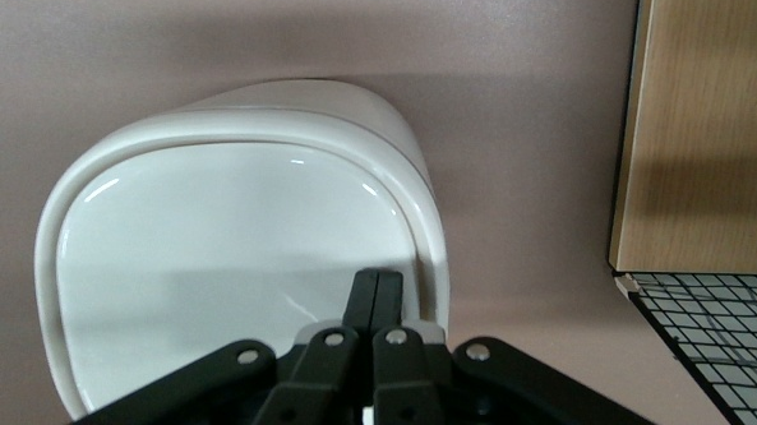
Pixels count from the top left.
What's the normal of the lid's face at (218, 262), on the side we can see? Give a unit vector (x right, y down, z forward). (-0.02, 0.42, -0.91)
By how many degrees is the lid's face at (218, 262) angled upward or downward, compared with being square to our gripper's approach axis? Down by 7°.
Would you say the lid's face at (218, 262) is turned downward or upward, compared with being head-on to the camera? Down.
